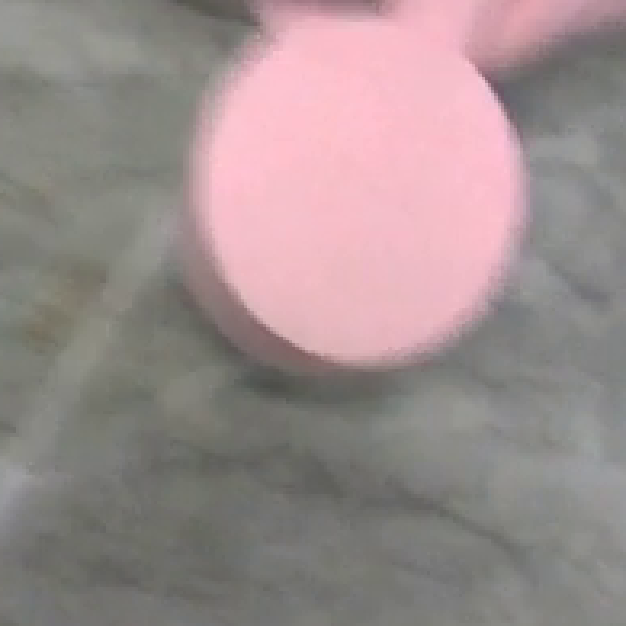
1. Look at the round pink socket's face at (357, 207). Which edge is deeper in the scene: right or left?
right
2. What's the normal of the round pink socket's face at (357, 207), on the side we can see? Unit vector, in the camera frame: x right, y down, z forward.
[0.29, -0.07, -0.96]
